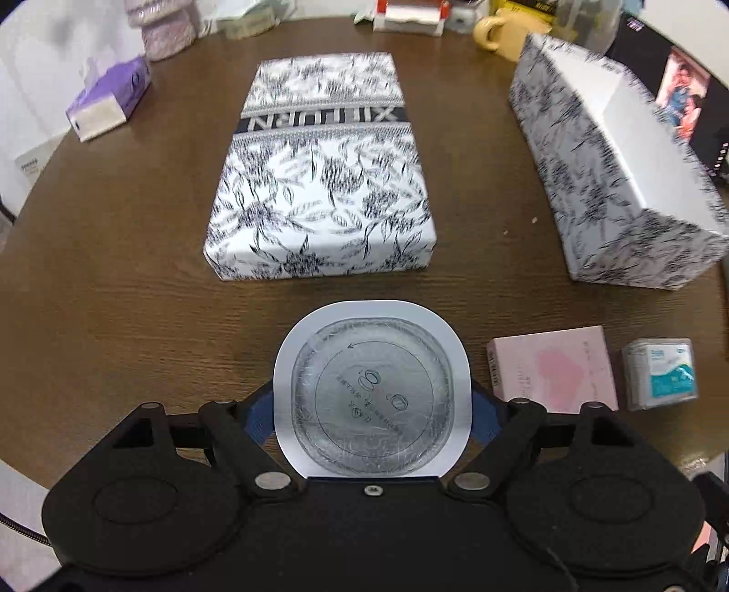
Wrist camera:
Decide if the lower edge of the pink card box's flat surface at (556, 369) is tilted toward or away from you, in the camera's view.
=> Toward.
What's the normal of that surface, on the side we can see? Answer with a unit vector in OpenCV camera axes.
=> x=-0.01, y=-0.41, z=-0.91
